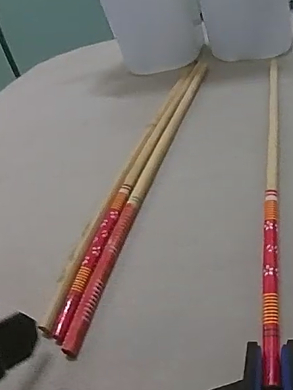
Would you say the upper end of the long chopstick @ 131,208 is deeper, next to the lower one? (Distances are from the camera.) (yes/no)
yes
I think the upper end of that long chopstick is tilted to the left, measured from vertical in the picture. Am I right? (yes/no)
no
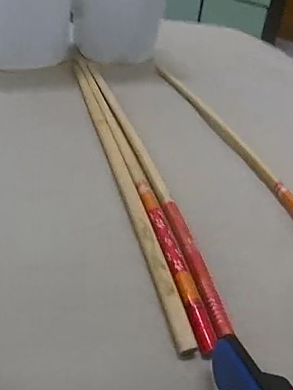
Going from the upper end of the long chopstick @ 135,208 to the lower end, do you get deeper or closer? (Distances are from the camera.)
closer
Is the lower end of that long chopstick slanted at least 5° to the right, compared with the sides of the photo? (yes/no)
yes
